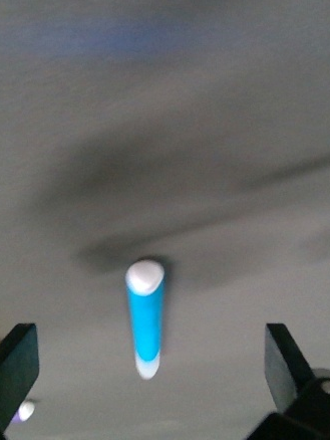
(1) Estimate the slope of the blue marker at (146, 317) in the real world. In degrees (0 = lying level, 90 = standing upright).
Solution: 1 deg
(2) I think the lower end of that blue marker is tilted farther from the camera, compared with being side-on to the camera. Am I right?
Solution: yes
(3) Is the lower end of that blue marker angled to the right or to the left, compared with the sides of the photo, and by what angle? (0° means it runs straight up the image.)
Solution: 2 deg to the right
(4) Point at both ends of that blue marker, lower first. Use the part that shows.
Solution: (148, 379) and (144, 259)
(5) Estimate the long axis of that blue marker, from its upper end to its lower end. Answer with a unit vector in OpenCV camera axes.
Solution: [-0.02, 0.62, 0.79]
